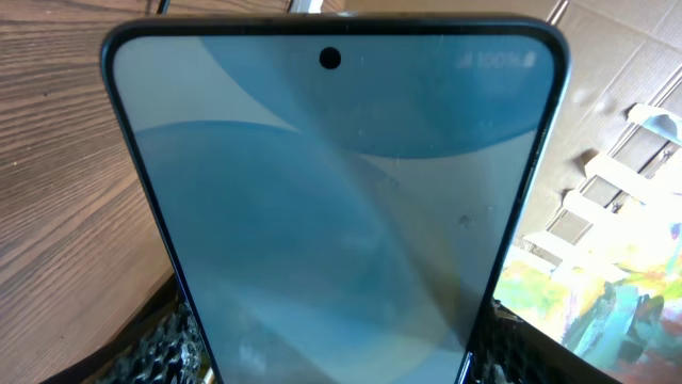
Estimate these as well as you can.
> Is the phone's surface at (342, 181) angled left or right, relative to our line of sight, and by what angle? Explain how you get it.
Normal (right, down, forward): (-0.01, 0.49, -0.87)
Result: 1° left
